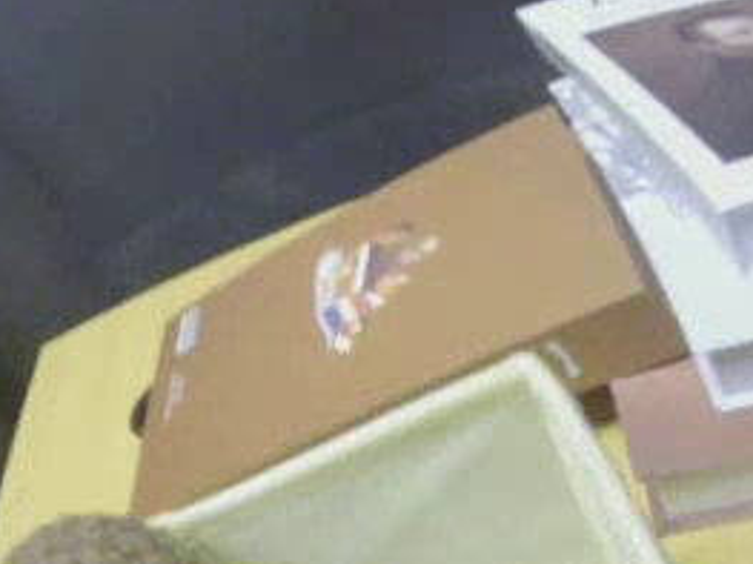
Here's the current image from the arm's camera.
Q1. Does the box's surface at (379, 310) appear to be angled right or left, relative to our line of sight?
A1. left

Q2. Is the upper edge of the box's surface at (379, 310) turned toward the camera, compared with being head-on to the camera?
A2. no

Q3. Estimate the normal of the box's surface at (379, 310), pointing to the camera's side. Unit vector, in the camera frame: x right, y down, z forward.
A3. (-0.61, -0.64, -0.47)

